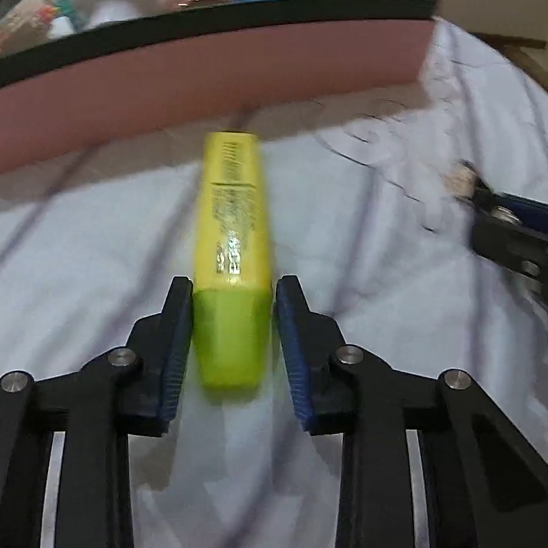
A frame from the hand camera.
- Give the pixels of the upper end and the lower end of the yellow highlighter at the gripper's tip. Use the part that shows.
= (231, 131) and (234, 395)
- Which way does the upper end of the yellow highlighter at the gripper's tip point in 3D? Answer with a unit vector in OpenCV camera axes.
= x=-0.07, y=-0.91, z=0.41
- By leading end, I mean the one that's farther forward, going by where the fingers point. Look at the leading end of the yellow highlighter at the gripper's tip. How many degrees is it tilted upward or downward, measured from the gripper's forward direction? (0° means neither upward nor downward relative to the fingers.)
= 38° up
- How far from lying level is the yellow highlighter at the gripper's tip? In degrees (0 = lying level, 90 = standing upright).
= 1°
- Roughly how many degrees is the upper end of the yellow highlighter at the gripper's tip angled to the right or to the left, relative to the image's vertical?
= 1° left
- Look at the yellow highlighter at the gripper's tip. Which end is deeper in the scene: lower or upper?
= upper
